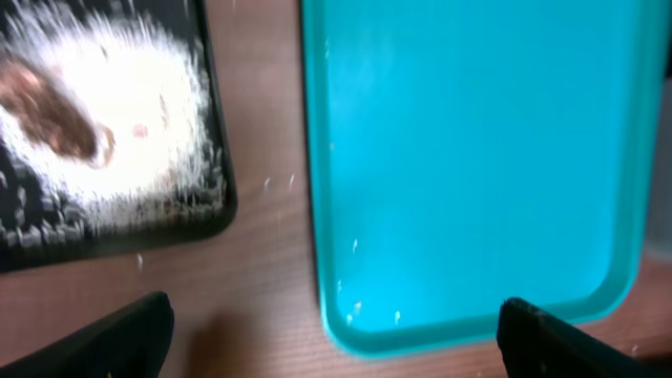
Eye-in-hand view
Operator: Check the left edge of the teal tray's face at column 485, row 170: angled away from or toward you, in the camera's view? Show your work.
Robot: Normal (right, down, forward): x=0.20, y=0.16, z=-0.97
Result: toward me
